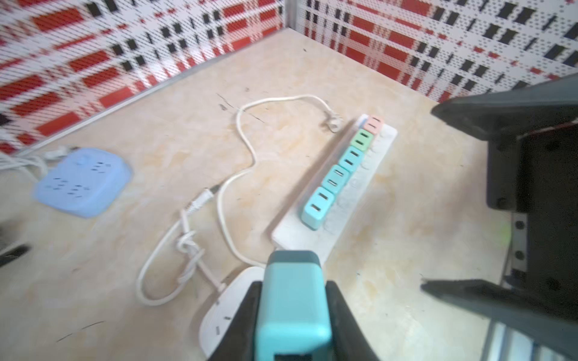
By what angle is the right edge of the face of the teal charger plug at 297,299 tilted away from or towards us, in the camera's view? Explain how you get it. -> Normal (right, down, forward): (0.01, -0.95, -0.32)
Result: away from us by 2°
